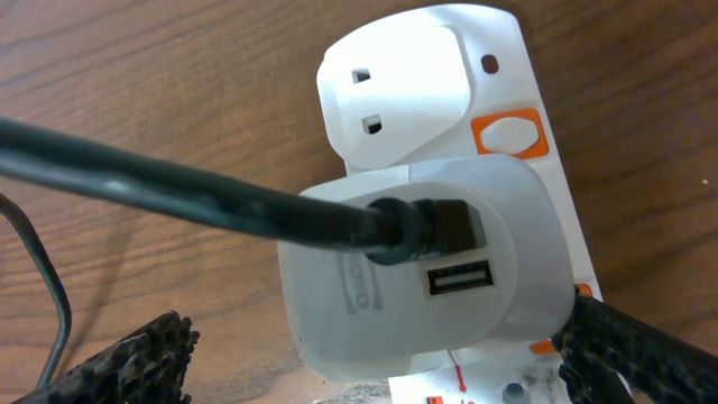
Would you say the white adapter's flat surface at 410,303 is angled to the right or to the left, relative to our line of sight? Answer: Left
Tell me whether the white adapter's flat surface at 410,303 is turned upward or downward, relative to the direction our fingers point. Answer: Up
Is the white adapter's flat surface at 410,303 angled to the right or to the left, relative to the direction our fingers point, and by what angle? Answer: Left by 18 deg
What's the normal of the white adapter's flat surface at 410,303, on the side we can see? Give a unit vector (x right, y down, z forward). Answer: x=-0.27, y=-0.07, z=-0.96
